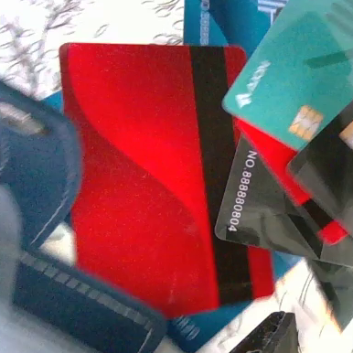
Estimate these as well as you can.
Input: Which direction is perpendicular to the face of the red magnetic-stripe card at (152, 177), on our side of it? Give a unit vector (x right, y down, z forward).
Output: x=-0.08, y=-0.18, z=-0.98
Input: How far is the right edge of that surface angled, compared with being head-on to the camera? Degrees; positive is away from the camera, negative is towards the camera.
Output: -8
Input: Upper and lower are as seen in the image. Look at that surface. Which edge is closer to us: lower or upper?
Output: The lower edge.
